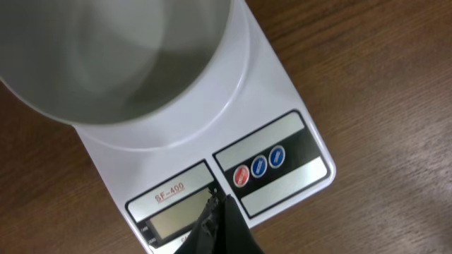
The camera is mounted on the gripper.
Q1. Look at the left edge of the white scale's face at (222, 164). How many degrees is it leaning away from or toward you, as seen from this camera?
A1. 1° away

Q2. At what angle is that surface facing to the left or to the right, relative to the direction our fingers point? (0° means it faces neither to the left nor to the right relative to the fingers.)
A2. 0°

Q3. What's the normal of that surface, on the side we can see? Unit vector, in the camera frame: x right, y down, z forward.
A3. [0.00, 0.07, -1.00]

